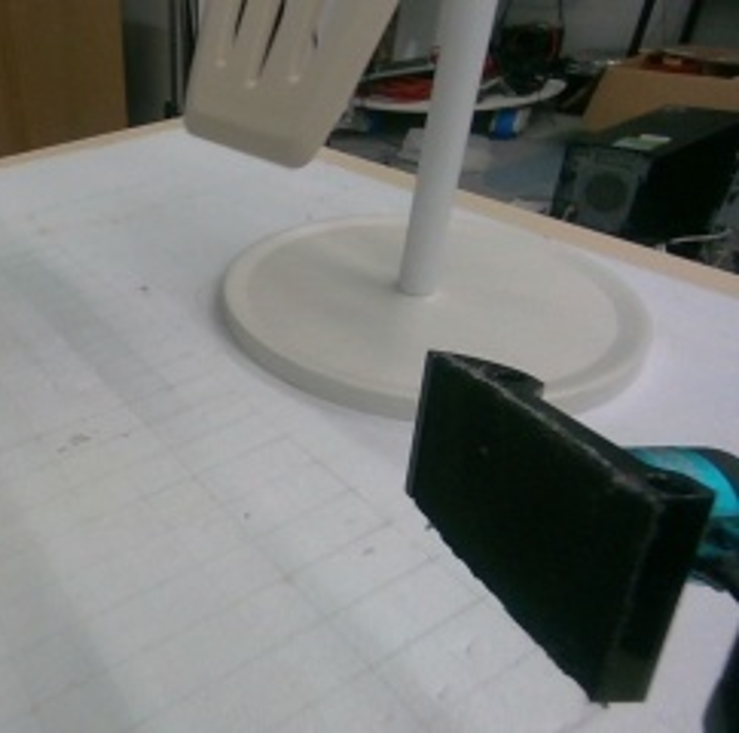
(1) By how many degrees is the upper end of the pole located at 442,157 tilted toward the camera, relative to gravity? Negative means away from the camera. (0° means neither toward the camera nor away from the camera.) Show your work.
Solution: Ends: upper 473,0; lower 414,295
Axis, lower to upper (right, down, forward): x=0.13, y=-0.82, z=-0.56
Up: x=0.12, y=-0.83, z=-0.55
Result: 1
